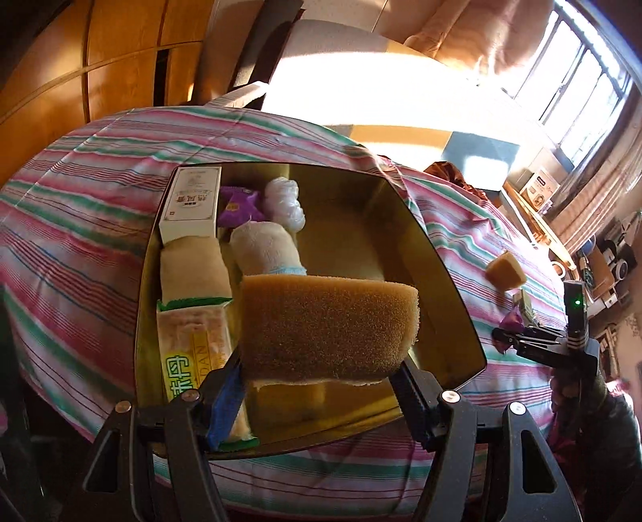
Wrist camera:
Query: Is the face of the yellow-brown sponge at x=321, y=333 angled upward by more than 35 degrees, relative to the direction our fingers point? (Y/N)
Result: N
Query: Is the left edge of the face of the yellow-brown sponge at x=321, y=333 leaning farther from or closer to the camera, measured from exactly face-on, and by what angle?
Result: 4 degrees closer
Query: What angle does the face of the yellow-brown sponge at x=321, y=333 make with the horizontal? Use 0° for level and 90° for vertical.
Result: 30 degrees
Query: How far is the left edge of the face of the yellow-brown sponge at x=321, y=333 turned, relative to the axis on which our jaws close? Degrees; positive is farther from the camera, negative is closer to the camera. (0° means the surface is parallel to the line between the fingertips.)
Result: -2
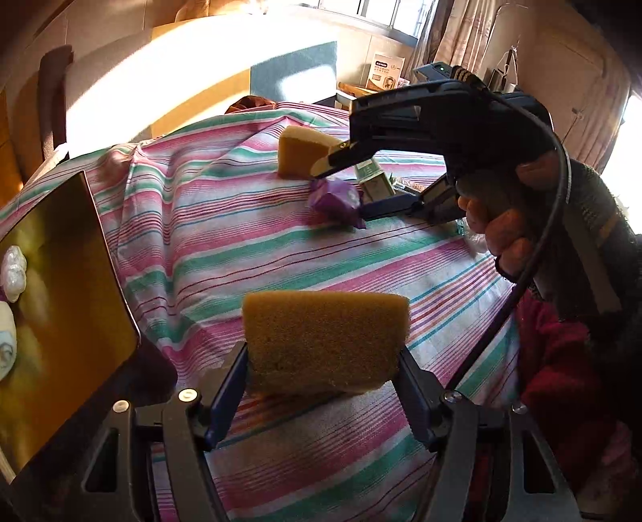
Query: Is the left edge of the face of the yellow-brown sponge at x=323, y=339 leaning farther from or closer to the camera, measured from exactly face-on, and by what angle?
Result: 2 degrees farther
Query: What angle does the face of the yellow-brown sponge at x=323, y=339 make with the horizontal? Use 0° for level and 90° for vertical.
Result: 35 degrees
